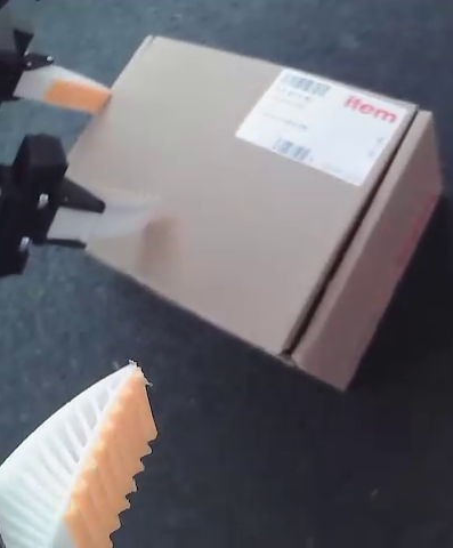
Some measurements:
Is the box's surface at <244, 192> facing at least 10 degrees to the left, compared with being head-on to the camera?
yes
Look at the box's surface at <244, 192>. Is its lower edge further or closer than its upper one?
closer
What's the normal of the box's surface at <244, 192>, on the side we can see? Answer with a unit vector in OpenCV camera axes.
[-0.39, -0.30, -0.87]
